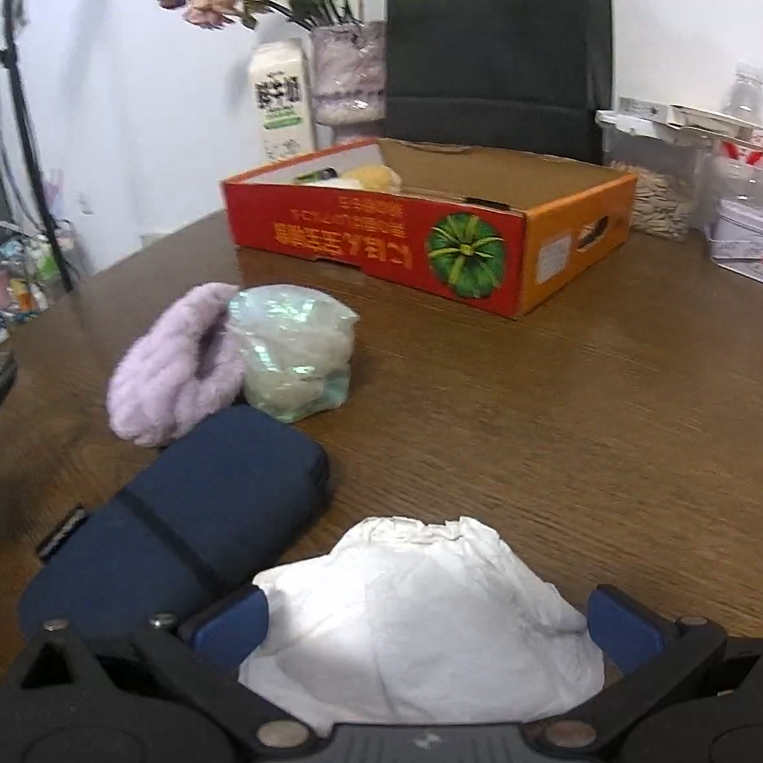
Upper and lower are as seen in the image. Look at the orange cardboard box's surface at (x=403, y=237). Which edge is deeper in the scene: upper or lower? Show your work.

Normal (right, down, forward): x=-0.66, y=0.52, z=-0.54
Result: lower

